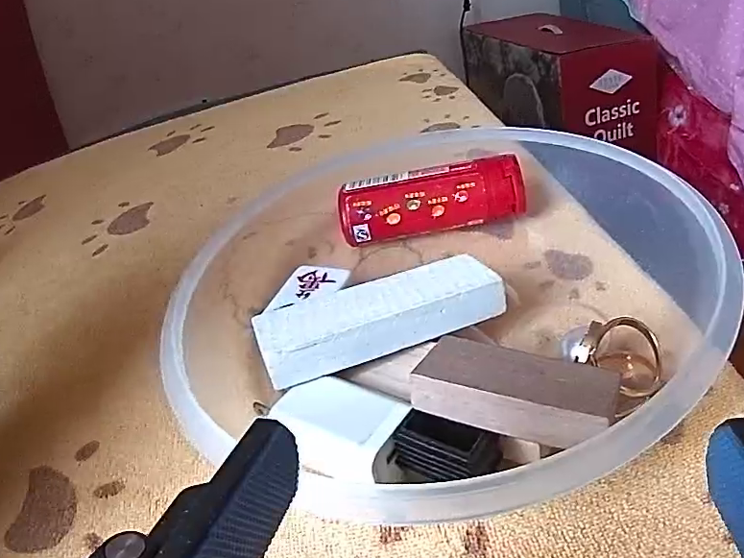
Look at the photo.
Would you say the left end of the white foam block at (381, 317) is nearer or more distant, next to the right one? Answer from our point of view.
Nearer
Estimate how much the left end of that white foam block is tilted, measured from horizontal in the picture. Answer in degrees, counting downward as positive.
19
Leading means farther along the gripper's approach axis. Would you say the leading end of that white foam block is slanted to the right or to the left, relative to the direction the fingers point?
To the right
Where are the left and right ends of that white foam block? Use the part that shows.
(262, 359) and (500, 275)
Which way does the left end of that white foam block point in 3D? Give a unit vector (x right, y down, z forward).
[-0.92, 0.30, -0.26]
